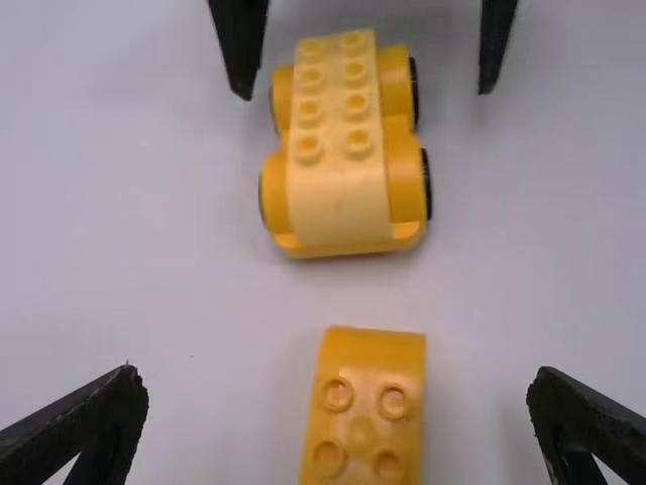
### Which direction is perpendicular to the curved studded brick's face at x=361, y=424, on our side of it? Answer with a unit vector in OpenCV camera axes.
(-0.19, -0.38, -0.90)

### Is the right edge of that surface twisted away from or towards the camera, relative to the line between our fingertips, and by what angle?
10 degrees towards.

